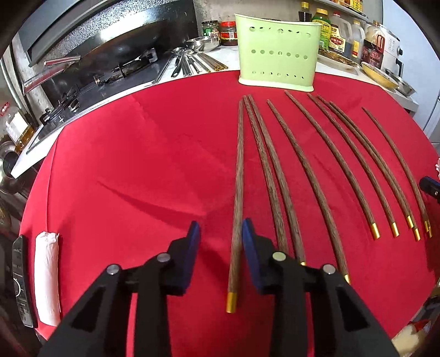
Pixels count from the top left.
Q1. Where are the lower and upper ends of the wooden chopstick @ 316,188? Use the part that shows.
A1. 345,284 and 267,100

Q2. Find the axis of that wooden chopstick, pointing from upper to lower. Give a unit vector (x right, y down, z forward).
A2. (0.12, 0.81, -0.58)

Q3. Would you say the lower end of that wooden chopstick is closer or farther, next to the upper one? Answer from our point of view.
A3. closer

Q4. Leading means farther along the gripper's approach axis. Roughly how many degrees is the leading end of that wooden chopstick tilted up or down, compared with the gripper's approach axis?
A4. 41° up

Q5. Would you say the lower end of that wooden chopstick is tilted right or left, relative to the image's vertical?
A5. right

